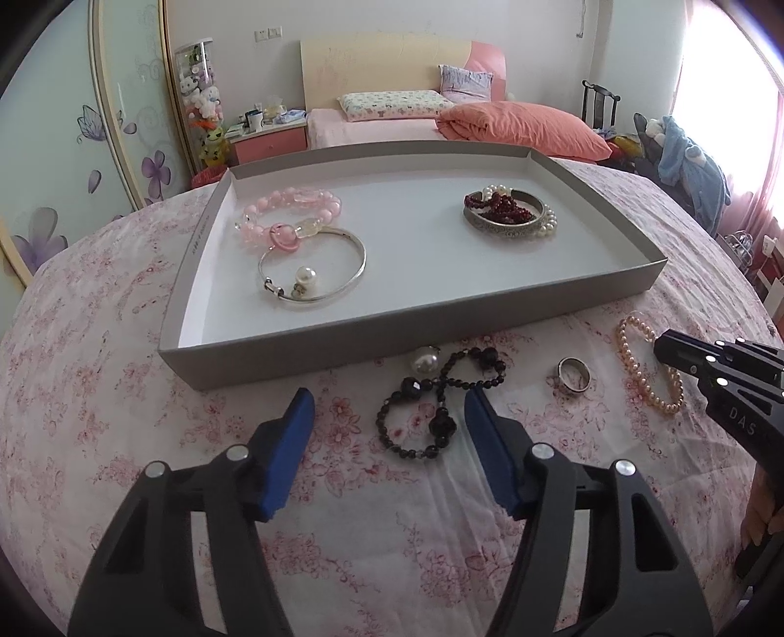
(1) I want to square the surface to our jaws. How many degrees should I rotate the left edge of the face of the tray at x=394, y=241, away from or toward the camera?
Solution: Turn it 1 degree away from the camera
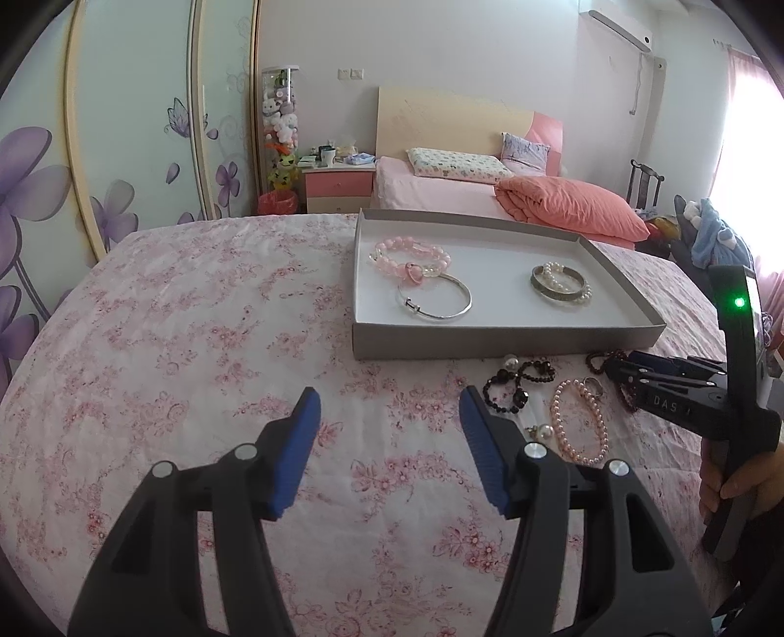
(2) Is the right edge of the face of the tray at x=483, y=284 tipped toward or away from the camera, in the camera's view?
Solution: Away
